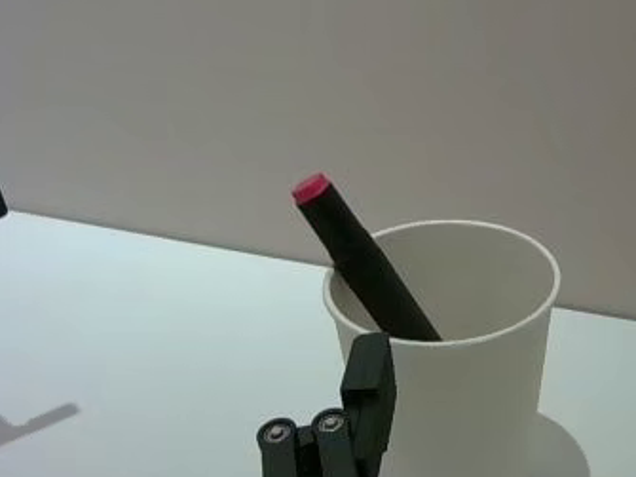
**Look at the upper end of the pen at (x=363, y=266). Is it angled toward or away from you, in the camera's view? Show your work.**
Ends: upper (x=303, y=181); lower (x=423, y=351)
Axis, lower to upper (right, down, forward): x=-0.56, y=-0.80, z=-0.20
Result: Toward

